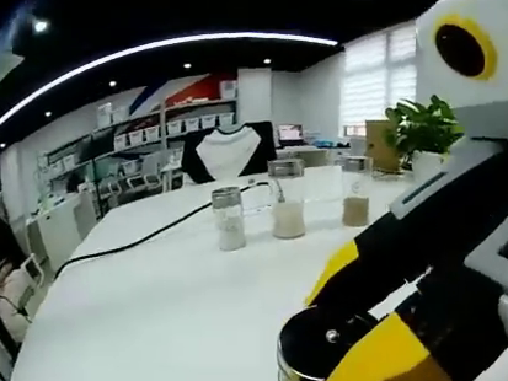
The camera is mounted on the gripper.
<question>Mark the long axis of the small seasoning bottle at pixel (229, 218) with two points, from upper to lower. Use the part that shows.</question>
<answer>(224, 187) and (234, 250)</answer>
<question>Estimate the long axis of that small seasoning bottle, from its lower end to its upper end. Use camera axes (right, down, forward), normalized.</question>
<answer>x=-0.12, y=-0.98, z=-0.14</answer>
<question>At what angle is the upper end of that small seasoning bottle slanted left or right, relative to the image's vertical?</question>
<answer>left by 9°</answer>
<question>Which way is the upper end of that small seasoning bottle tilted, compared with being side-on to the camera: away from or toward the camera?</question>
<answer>toward</answer>
